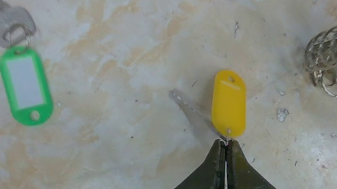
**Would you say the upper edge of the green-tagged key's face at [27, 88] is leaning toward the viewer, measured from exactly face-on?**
no

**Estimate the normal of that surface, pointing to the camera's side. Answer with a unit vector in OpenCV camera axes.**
x=-0.03, y=-0.13, z=-0.99

